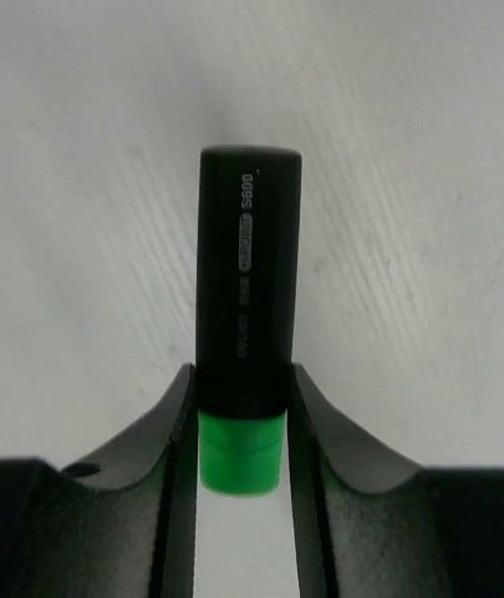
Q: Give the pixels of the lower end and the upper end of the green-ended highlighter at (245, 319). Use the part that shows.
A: (239, 495) and (251, 146)
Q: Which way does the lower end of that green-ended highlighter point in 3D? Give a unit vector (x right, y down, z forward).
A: (-0.03, 0.98, 0.21)
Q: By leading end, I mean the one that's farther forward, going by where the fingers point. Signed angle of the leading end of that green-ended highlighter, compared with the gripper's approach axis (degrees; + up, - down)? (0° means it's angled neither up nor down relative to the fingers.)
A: 53
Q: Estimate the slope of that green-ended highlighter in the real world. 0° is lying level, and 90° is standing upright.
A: 3°
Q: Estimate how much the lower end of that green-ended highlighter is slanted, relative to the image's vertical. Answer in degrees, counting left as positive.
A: 2
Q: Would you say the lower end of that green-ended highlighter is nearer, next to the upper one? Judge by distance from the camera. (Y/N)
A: N
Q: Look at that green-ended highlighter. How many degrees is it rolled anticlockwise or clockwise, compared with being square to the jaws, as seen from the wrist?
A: 2° clockwise
